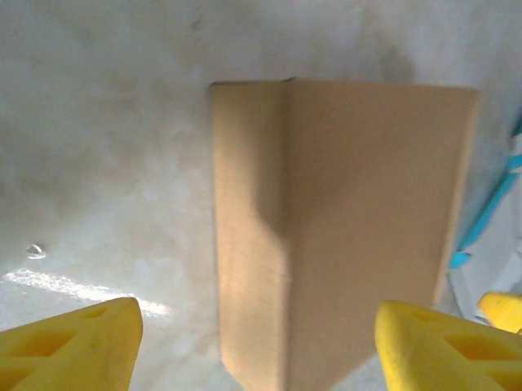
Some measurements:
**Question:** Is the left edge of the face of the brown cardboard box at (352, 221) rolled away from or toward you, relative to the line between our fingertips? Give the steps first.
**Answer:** Normal (right, down, forward): x=0.60, y=0.23, z=-0.76
Line between the fingertips: x=1.00, y=0.01, z=0.01
Result: toward me

